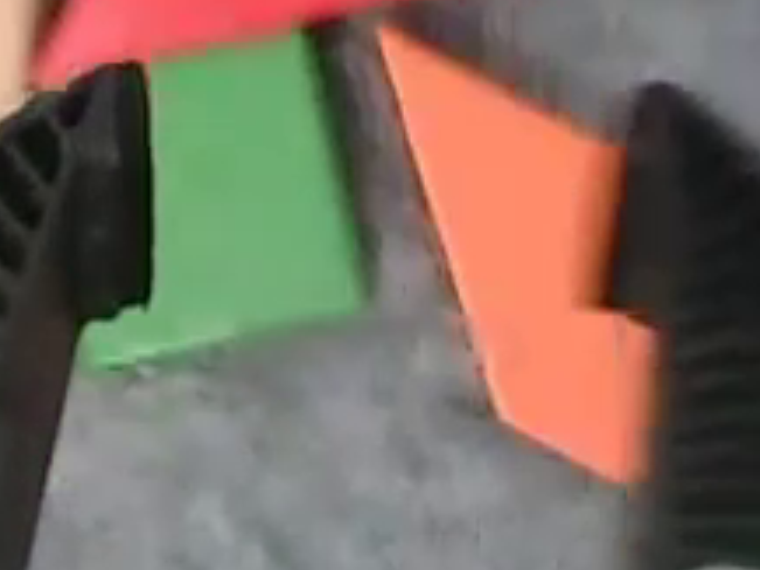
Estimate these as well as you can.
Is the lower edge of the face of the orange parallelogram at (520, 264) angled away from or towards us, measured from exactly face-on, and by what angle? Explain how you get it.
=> Normal (right, down, forward): (-0.06, 0.06, -1.00)
Result: 3 degrees away from us
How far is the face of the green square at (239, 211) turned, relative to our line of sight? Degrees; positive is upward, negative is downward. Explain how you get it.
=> Normal (right, down, forward): (-0.11, 0.10, -0.99)
Result: -4
